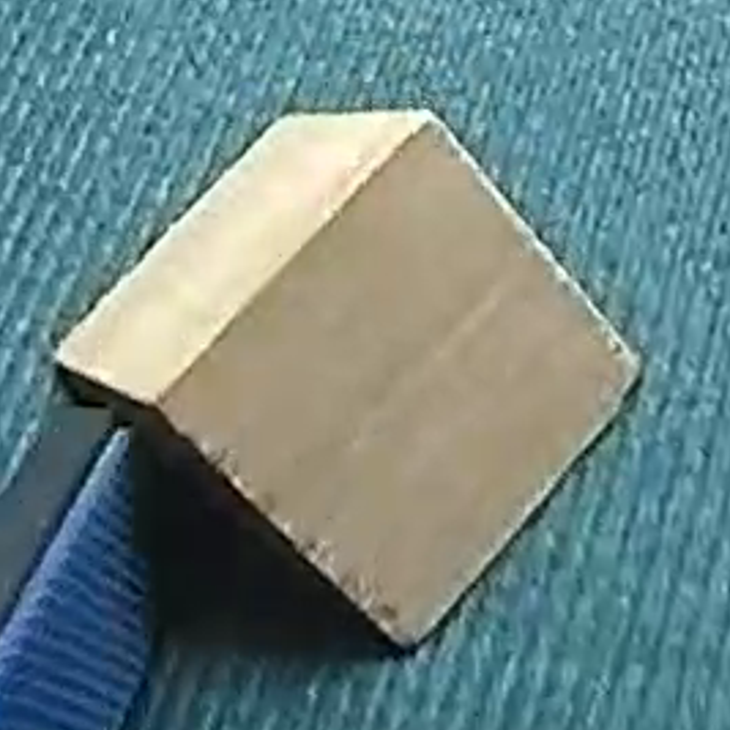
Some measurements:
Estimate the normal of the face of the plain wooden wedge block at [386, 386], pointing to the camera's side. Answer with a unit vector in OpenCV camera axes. (0.47, 0.17, -0.87)
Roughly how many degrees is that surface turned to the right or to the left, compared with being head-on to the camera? right by 29 deg
